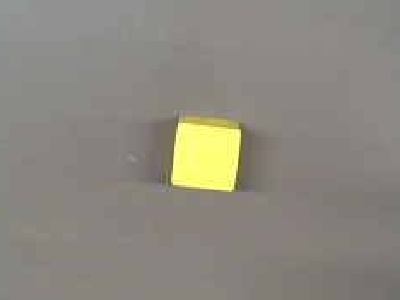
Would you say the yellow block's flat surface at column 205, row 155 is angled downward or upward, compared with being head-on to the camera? Down
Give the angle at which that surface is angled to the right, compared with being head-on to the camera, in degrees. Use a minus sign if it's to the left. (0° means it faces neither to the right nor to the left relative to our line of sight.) -1
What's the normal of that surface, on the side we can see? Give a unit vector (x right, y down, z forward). [-0.03, 0.16, -0.99]
